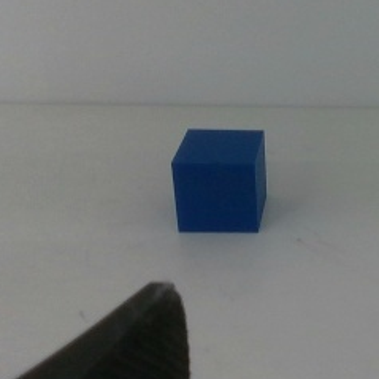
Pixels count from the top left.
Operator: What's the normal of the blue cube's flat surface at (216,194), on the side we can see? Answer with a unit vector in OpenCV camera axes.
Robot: x=-0.16, y=0.59, z=-0.79
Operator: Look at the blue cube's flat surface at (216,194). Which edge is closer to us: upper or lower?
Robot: Upper
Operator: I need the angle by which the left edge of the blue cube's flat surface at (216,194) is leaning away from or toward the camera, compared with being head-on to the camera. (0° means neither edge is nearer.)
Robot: 9° away
